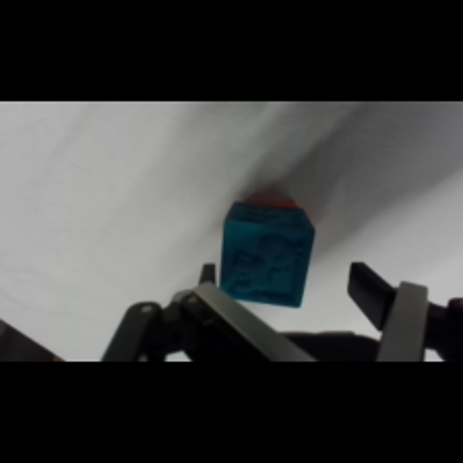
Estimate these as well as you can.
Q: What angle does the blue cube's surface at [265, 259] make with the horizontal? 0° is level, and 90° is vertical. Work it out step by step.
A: Normal (right, down, forward): (-0.10, 0.27, -0.96)
Up: (-0.06, 0.35, -0.94)
Result: 5 deg
